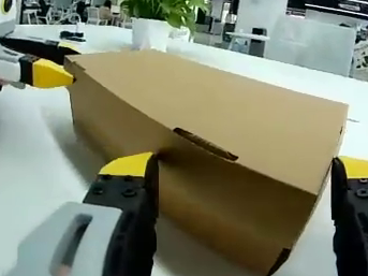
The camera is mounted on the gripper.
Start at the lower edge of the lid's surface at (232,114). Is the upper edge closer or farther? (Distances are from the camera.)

Farther.

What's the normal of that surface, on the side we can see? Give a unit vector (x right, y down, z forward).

x=0.03, y=-0.84, z=-0.54

